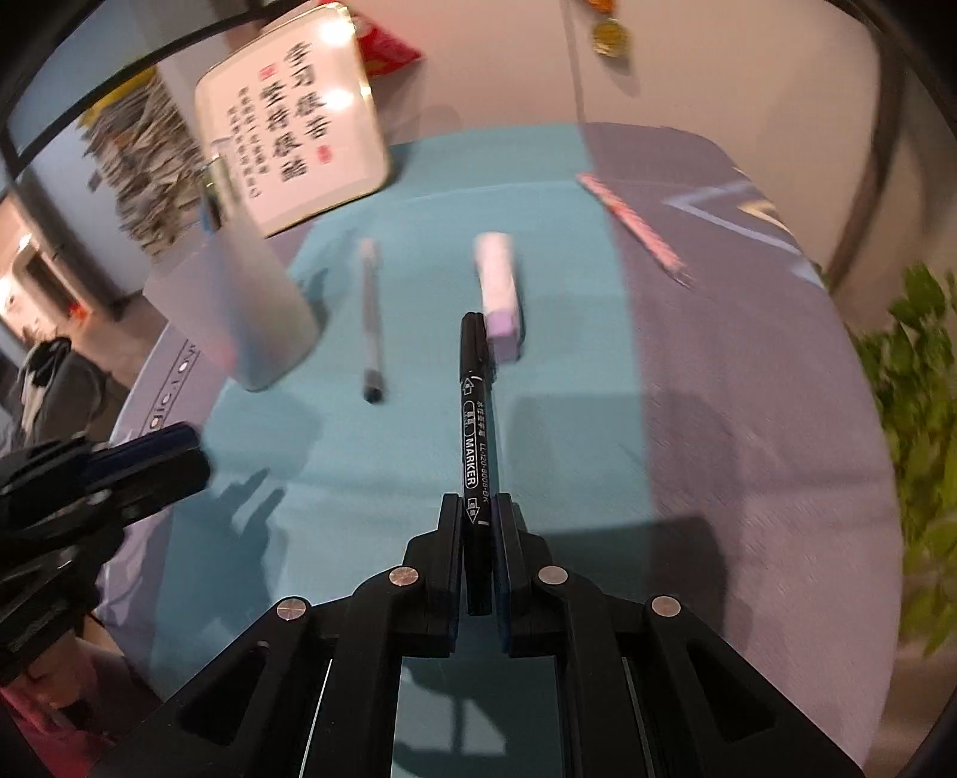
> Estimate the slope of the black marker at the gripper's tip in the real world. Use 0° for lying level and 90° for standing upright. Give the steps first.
Ends: lower column 481, row 615; upper column 470, row 313
Axis, upper to lower (right, down, forward): (0.04, 0.85, -0.53)
Up: (-0.20, -0.54, -0.82)
Result: 2°
